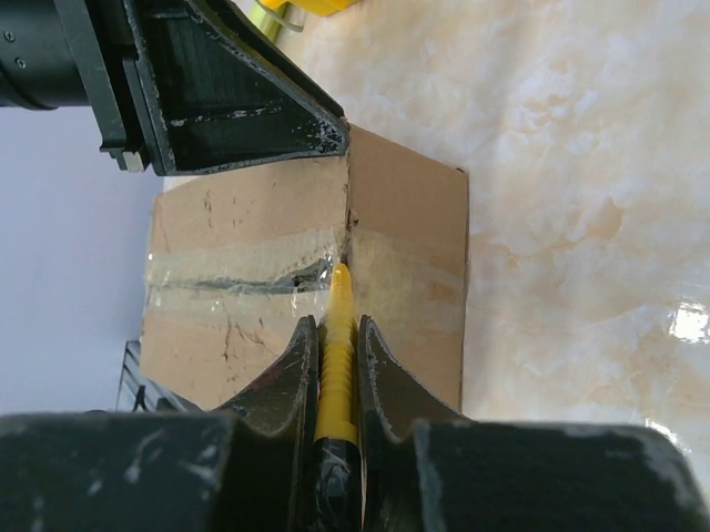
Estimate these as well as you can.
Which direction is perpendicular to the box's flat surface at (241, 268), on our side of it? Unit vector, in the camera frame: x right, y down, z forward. (-0.74, -0.08, -0.67)
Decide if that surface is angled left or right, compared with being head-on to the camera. left
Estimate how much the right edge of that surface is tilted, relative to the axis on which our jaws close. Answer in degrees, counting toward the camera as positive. 49
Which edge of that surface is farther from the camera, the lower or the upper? upper
